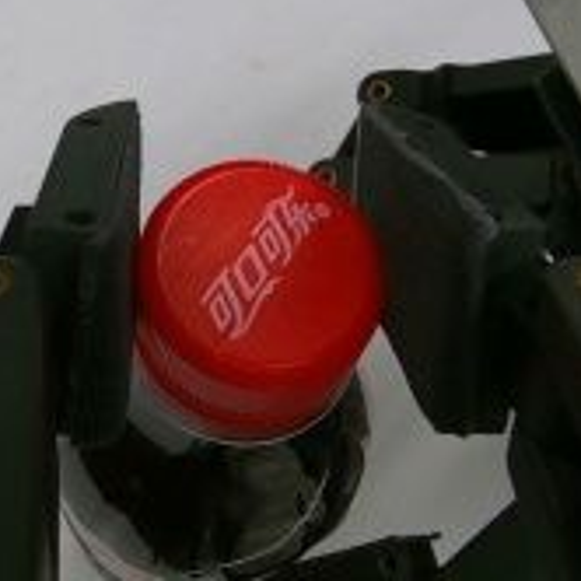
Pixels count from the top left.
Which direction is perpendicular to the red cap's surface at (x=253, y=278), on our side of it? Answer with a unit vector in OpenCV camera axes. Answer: (0.21, -0.35, -0.92)
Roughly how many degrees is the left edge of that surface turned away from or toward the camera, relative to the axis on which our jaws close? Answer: 6 degrees toward
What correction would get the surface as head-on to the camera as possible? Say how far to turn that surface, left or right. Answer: turn it 10 degrees left
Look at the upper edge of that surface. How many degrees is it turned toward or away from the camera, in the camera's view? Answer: 21 degrees away
